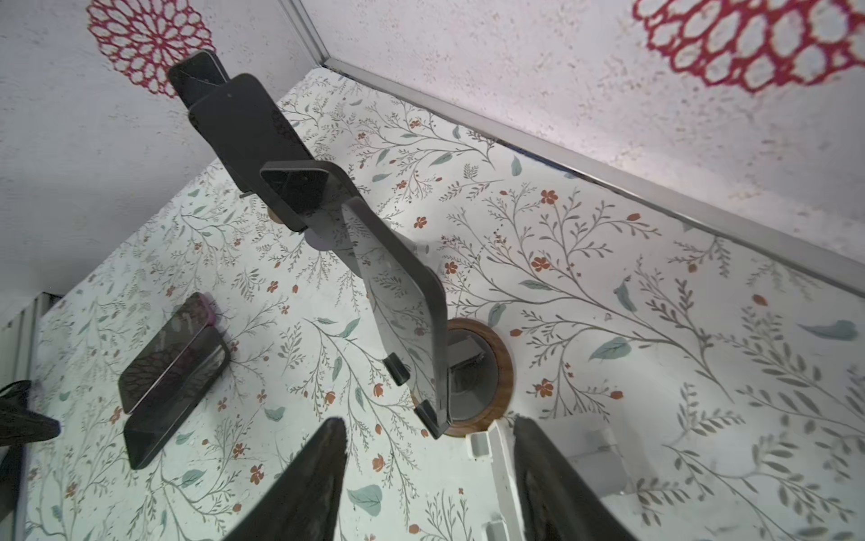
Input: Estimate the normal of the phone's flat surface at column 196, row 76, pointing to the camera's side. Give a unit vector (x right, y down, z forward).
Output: x=-0.13, y=0.58, z=-0.81
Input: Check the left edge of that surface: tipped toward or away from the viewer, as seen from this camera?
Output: away
